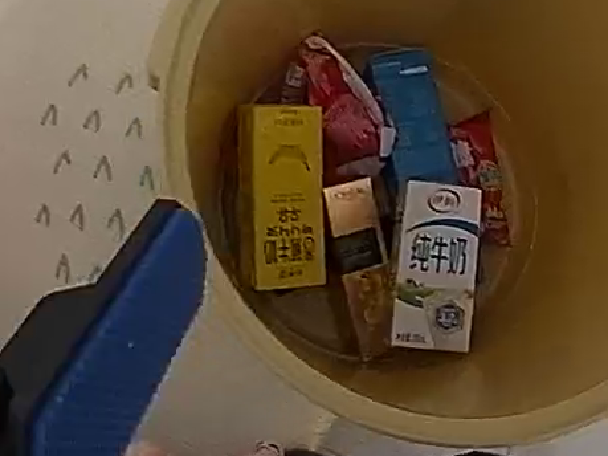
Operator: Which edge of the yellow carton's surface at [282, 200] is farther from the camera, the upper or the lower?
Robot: Lower
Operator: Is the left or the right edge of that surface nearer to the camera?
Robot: Left
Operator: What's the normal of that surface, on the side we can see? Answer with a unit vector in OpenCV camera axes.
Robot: (0.31, 0.17, -0.94)
